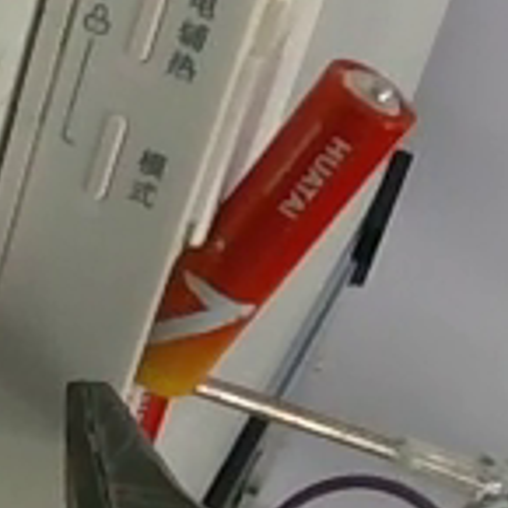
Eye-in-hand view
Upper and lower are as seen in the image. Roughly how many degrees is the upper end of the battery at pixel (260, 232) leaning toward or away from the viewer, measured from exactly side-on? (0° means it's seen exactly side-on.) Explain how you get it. Ends: upper (380, 74); lower (143, 387)
Axis, lower to upper (right, down, forward): [0.53, -0.71, -0.46]
Result: 27 degrees toward
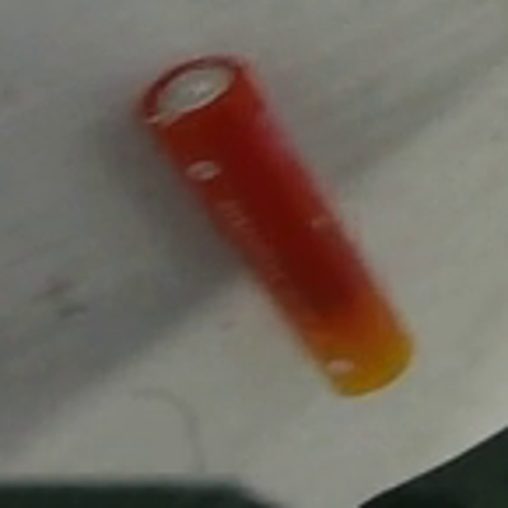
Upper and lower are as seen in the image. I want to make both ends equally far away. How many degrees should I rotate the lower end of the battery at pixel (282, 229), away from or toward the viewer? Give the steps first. Ends: lower (385, 384); upper (175, 69)
Axis, upper to lower (right, down, forward): [0.44, 0.67, 0.59]
Result: turn it 37 degrees toward the viewer
